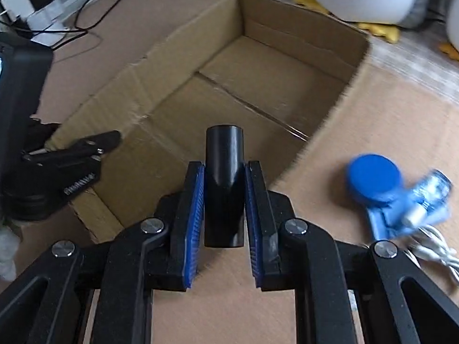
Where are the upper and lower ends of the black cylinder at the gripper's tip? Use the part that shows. (224, 124) and (225, 248)
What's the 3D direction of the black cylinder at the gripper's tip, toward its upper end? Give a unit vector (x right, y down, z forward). (-0.01, -1.00, 0.09)
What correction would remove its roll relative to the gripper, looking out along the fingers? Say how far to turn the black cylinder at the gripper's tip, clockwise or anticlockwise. 0°
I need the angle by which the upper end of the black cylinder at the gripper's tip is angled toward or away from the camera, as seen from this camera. 3° away from the camera
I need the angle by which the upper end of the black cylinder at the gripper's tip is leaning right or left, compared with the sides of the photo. 0°
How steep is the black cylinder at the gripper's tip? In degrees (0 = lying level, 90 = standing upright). 19°
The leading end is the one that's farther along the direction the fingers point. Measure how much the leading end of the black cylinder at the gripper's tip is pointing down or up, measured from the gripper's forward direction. 54° up
